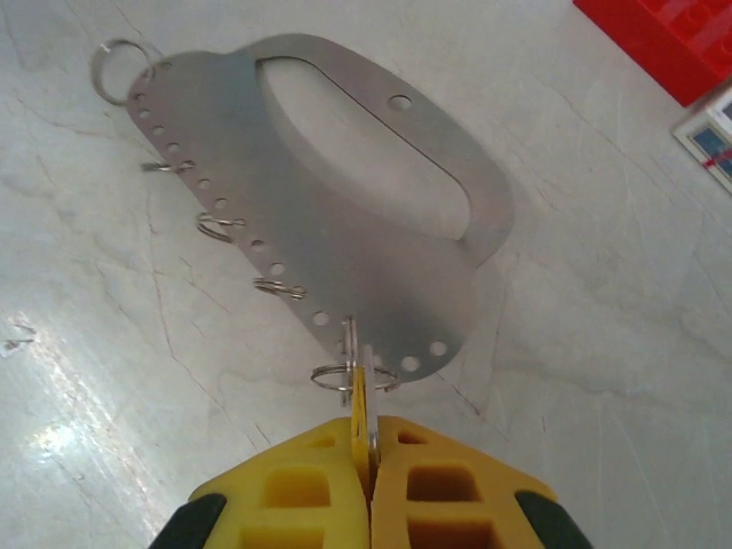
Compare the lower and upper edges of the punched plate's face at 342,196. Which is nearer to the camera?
lower
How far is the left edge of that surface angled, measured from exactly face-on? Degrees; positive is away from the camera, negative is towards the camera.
0
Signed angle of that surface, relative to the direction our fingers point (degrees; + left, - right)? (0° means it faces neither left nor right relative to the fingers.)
-4
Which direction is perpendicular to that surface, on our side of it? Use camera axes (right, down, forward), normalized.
[0.05, -0.18, -0.98]
